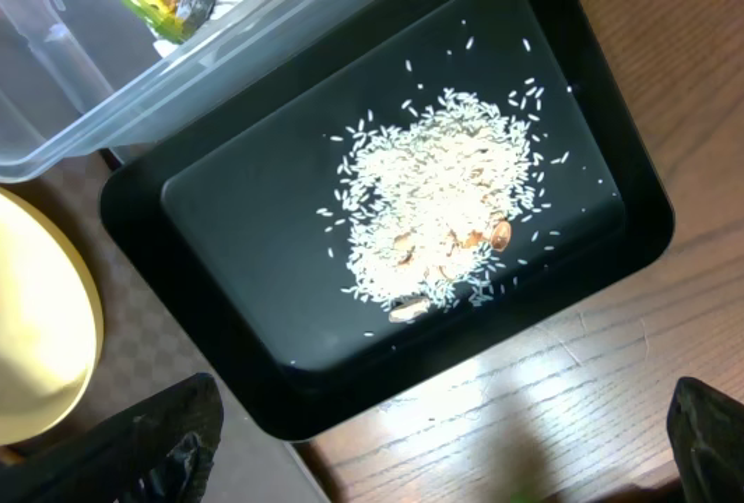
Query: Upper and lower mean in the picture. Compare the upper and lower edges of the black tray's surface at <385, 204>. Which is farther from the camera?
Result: Lower
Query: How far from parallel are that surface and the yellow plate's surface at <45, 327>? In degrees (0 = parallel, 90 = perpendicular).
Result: 2°
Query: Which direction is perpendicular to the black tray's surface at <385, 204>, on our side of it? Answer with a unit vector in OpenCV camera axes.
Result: [-0.14, 0.26, -0.95]
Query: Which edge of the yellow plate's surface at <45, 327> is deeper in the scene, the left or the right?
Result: Left
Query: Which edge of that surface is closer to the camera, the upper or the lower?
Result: Upper
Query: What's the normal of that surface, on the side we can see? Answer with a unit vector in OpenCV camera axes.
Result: [-0.11, 0.26, -0.96]
